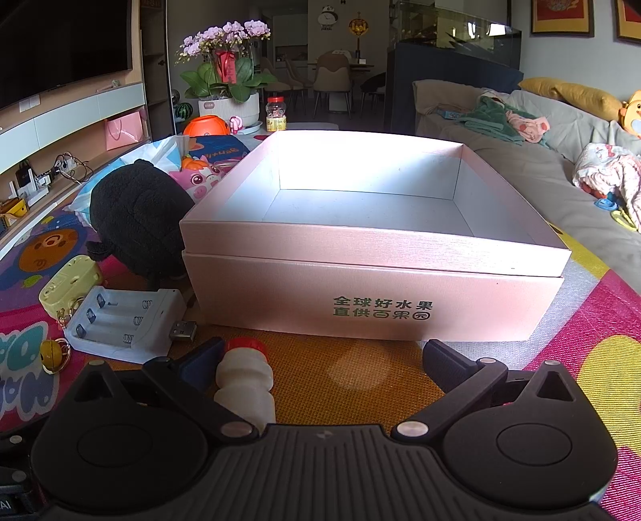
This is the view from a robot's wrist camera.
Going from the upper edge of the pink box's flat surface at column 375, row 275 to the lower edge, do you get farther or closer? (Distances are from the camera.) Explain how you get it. Normal (right, down, forward): (-0.11, 0.57, -0.81)
Result: farther
